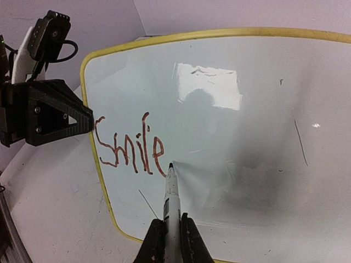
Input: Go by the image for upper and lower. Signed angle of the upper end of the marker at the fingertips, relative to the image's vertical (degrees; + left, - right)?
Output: 0
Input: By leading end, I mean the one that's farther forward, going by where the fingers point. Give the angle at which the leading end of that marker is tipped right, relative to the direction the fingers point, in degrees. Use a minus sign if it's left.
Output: 0
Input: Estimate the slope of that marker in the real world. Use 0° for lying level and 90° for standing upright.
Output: 34 degrees
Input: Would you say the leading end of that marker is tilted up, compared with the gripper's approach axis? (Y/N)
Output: N
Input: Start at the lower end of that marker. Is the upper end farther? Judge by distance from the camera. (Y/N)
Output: Y
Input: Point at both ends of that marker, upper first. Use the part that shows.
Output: 172,163 and 172,262
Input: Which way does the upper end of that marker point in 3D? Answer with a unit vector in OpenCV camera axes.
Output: (-0.02, -0.27, 0.96)
